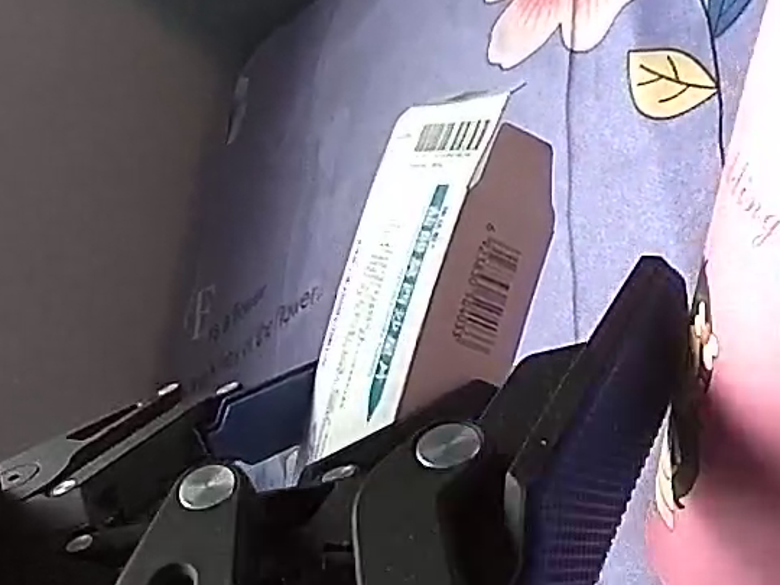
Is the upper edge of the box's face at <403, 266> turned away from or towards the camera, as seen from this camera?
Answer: away
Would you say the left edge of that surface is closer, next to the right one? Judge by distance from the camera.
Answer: no
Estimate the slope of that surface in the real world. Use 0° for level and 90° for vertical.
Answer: 5°
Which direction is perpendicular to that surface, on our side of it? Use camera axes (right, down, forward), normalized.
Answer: x=-0.85, y=-0.34, z=-0.41
